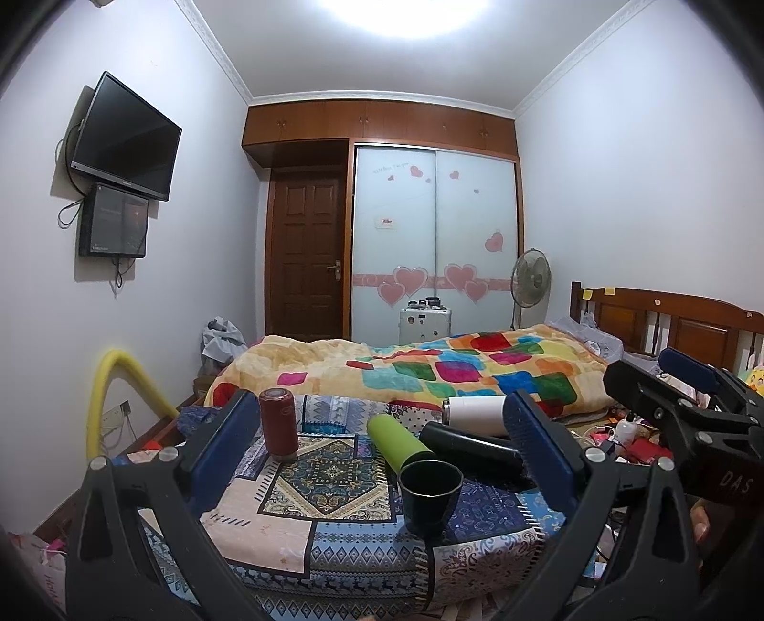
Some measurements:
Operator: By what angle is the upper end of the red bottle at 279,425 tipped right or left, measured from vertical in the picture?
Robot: 9° left
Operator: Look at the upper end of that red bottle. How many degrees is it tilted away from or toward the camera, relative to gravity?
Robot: 0°
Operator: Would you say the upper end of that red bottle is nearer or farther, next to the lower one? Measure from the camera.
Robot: nearer
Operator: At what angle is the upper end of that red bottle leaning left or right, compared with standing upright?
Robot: 1° left
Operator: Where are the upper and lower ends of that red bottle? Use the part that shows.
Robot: 274,387 and 285,461
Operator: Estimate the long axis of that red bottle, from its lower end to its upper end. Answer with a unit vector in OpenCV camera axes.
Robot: (-0.02, -1.00, -0.08)
